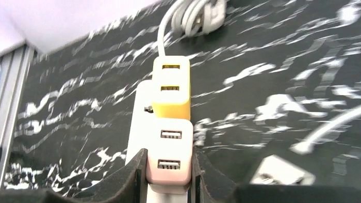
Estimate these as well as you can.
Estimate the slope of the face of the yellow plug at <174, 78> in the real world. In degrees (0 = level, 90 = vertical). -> 15°
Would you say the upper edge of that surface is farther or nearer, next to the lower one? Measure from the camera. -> Farther
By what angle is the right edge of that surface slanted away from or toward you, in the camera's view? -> Toward by 8°
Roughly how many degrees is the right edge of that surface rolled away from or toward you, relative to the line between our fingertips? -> Toward by 5°
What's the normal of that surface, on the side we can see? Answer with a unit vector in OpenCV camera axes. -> x=-0.09, y=-0.44, z=-0.90
